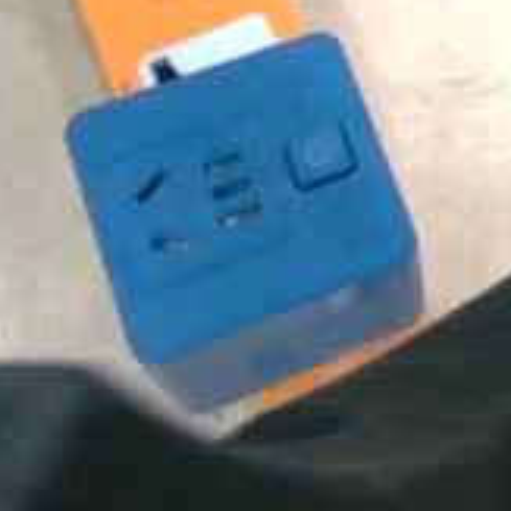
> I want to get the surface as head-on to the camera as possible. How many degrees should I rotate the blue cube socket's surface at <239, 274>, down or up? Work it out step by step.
Normal (right, down, forward): [-0.12, -0.26, -0.96]
Result: Turn it 14° down.
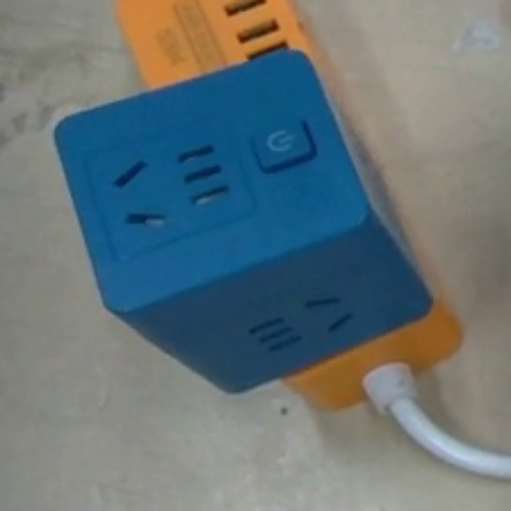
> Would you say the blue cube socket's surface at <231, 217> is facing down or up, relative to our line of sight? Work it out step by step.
Normal (right, down, forward): [-0.36, -0.42, -0.84]
Result: Up.
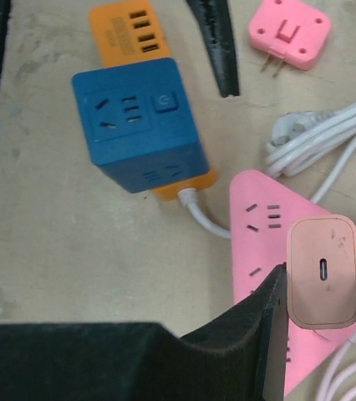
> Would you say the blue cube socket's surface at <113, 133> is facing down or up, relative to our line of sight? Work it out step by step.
Normal (right, down, forward): [-0.19, -0.22, -0.96]
Result: Up.
